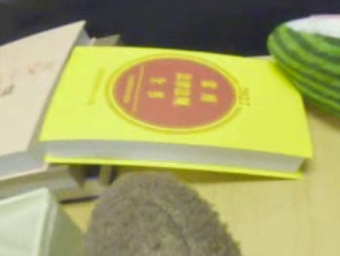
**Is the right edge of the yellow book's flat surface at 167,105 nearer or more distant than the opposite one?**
more distant

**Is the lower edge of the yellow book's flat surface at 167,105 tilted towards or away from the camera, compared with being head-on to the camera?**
towards

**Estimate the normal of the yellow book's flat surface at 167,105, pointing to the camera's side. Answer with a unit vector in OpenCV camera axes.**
[0.10, -0.71, -0.70]

